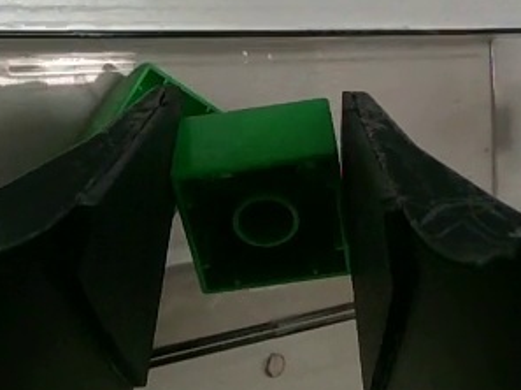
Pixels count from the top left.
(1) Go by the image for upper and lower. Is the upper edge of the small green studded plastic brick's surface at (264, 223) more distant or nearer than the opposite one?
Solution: nearer
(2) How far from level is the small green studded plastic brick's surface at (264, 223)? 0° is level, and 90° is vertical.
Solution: 36°
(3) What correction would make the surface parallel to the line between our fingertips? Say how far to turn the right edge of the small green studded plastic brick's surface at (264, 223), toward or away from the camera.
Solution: turn it toward the camera by 4°
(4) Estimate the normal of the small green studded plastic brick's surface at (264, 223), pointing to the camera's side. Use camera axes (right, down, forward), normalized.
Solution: [0.02, 0.61, -0.79]
